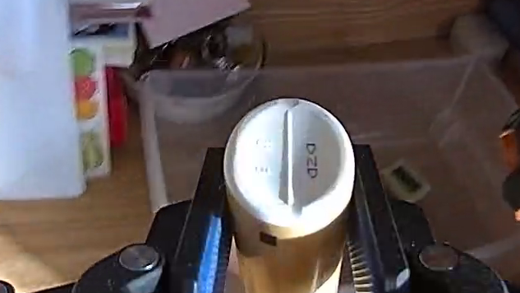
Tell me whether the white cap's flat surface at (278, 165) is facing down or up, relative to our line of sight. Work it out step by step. Normal (right, down, forward): (0.05, -0.59, -0.81)
Result: up
